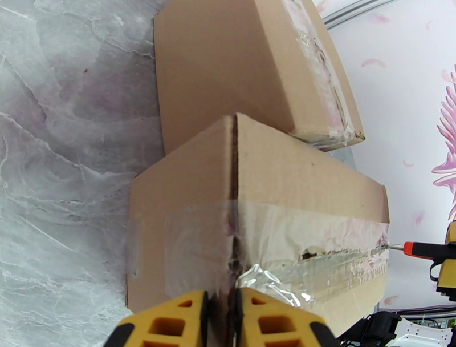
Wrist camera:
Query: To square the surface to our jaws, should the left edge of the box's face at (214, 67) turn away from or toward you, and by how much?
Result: turn it toward me by 53°
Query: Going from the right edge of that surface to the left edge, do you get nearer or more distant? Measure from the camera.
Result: more distant
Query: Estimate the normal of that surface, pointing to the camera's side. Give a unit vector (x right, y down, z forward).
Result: x=-0.78, y=0.06, z=-0.63
